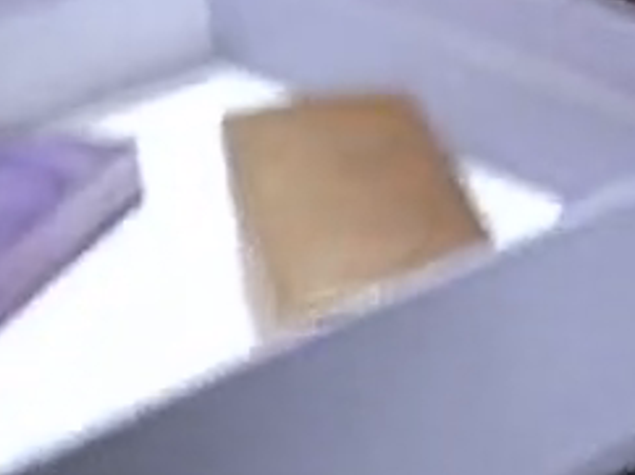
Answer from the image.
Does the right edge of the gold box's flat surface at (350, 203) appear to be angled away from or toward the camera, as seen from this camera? Toward.
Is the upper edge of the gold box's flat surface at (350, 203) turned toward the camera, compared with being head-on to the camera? No.
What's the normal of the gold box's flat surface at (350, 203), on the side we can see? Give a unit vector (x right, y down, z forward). [-0.10, -0.88, -0.46]
